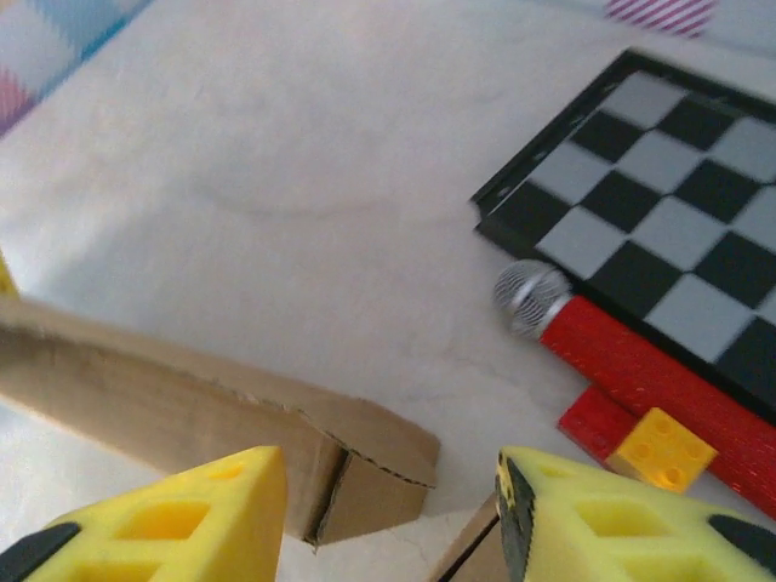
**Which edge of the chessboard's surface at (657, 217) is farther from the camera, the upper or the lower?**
Upper

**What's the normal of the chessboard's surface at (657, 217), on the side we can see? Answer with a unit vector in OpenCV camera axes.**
[-0.24, -0.42, -0.88]

